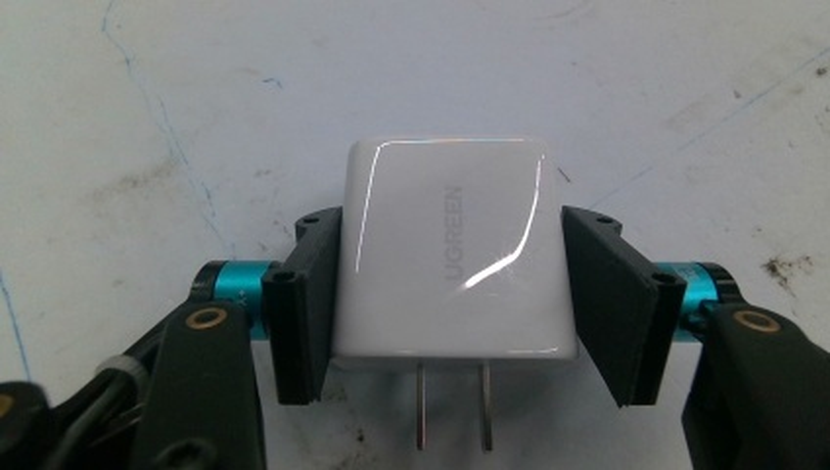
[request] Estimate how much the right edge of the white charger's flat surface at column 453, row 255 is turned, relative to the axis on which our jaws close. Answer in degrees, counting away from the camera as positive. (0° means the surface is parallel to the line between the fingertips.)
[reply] -1
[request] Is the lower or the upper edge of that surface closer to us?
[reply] The lower edge
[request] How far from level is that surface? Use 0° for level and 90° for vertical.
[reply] 3 degrees
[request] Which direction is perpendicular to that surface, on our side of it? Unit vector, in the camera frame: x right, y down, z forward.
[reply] [-0.02, -0.35, -0.94]
